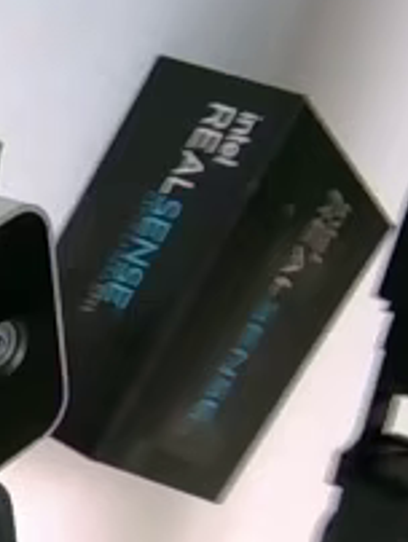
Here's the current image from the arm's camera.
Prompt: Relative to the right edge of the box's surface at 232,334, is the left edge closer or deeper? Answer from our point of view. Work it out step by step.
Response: Normal (right, down, forward): x=0.79, y=0.39, z=-0.47
Result: closer

